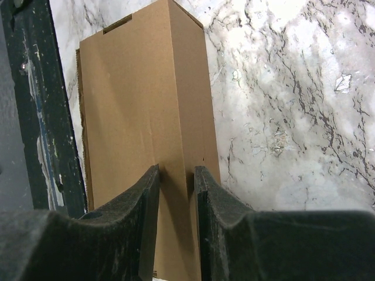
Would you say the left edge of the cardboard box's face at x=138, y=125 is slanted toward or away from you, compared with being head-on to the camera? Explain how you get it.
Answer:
Normal (right, down, forward): [-0.52, 0.03, -0.85]
Result: away
